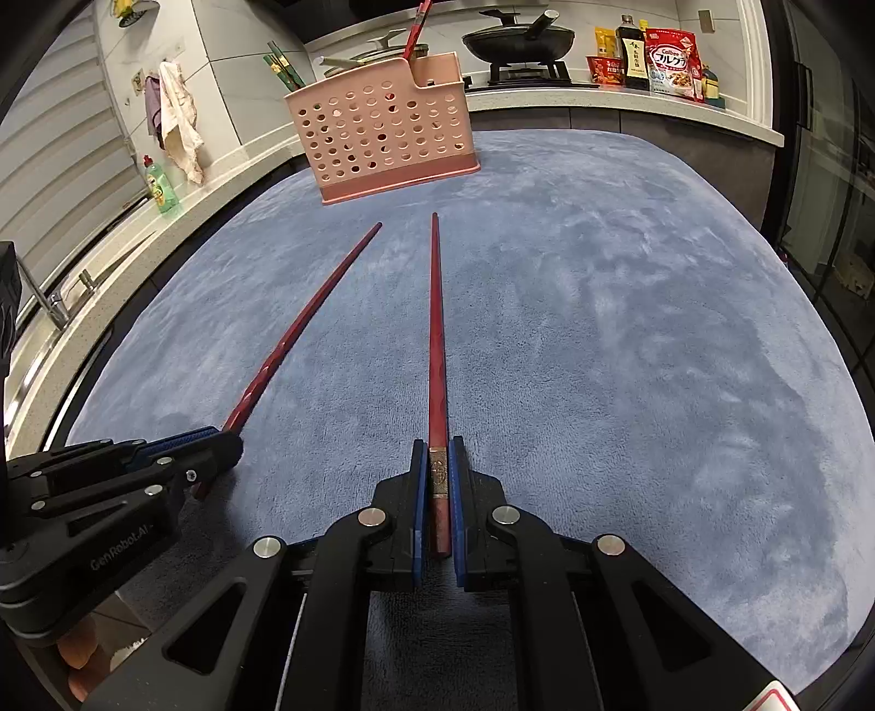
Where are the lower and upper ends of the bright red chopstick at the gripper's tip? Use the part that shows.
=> x=440, y=556 and x=435, y=213
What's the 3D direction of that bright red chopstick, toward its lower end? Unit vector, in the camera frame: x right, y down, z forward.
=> (0.01, 0.74, -0.68)
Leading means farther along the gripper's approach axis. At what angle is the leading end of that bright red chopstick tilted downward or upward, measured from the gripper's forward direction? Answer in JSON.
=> {"direction": "up", "degrees": 35}
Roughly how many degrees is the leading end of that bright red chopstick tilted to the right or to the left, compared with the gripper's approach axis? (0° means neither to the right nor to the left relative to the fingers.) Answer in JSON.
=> {"direction": "left", "degrees": 1}
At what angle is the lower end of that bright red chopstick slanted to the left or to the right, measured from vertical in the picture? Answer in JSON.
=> {"direction": "right", "degrees": 1}
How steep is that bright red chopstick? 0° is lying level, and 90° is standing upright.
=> 0°.
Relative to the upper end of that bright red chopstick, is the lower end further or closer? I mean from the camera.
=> Closer.
